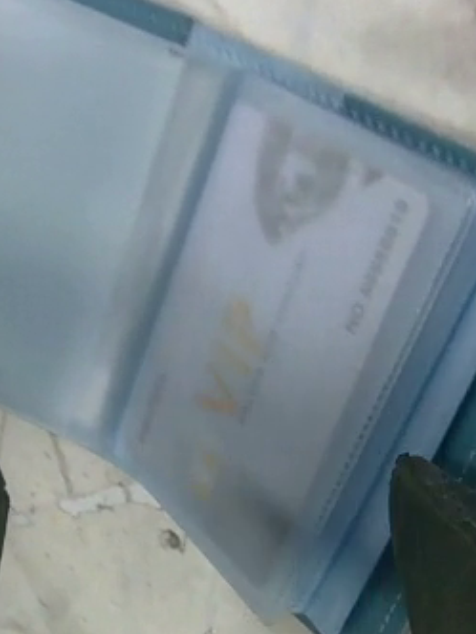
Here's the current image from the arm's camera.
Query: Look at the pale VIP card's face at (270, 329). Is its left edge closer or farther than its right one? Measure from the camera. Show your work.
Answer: Normal (right, down, forward): (-0.60, 0.10, -0.80)
Result: Farther.
